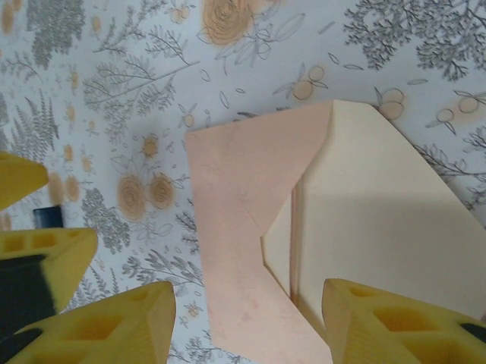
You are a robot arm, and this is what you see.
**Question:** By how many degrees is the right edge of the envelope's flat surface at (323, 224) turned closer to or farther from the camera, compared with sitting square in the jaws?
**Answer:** 34 degrees closer to the camera

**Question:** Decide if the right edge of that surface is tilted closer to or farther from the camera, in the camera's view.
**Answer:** closer to the camera

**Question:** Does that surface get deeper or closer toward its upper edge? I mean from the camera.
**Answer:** closer

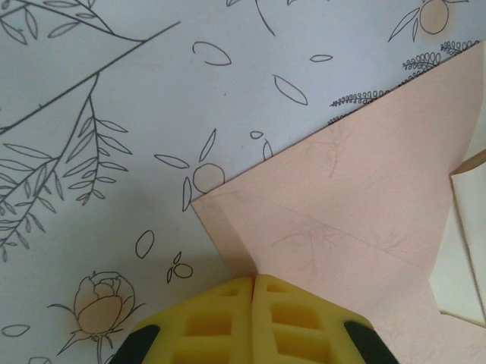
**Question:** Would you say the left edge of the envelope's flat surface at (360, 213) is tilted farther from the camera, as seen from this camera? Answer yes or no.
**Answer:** no

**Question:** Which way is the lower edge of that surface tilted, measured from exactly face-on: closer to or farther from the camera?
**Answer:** farther from the camera

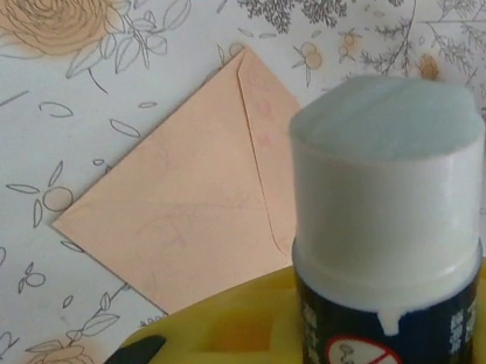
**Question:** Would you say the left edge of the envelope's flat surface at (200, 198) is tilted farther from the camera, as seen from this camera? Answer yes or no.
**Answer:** no

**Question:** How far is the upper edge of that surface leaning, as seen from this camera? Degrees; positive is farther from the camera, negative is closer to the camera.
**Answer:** 2

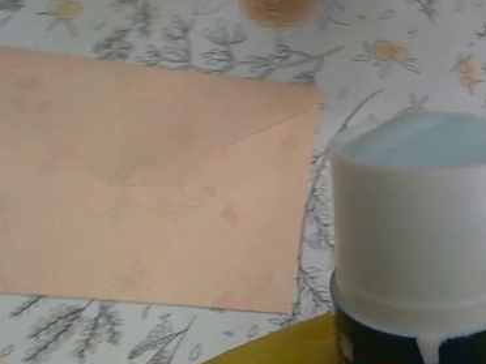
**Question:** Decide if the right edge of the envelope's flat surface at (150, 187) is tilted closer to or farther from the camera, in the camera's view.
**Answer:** closer to the camera

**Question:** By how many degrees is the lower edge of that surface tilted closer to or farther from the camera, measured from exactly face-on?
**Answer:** 18 degrees closer to the camera

